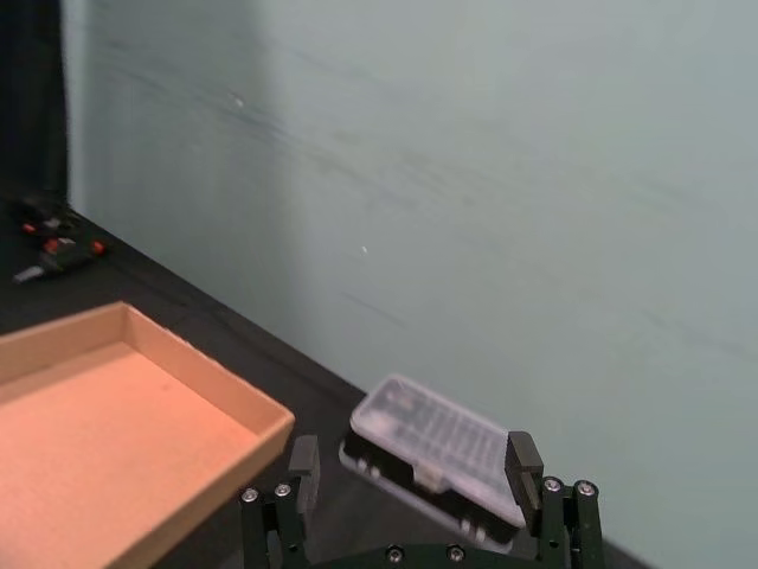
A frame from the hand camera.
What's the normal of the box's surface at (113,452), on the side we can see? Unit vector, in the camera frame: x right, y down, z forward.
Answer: [0.31, -0.87, -0.39]
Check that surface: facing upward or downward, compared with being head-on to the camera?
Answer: up
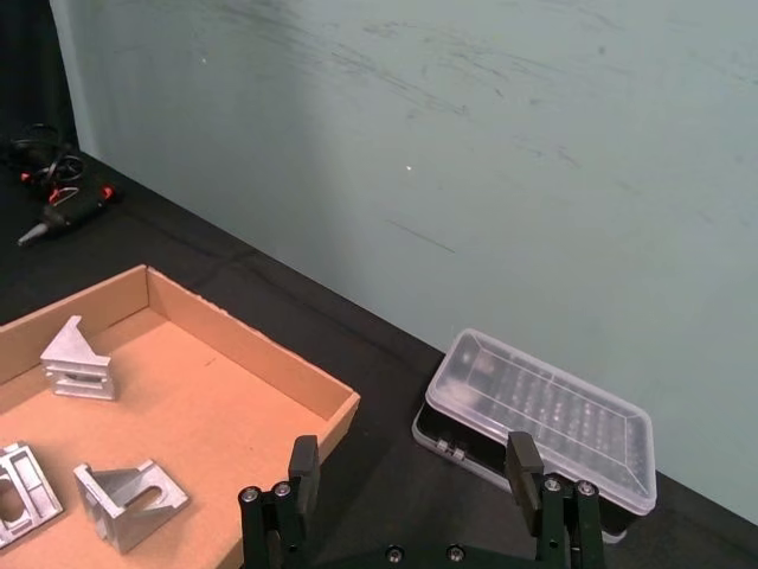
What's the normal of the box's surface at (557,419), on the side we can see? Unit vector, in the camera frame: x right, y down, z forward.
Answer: [0.21, -0.79, -0.57]
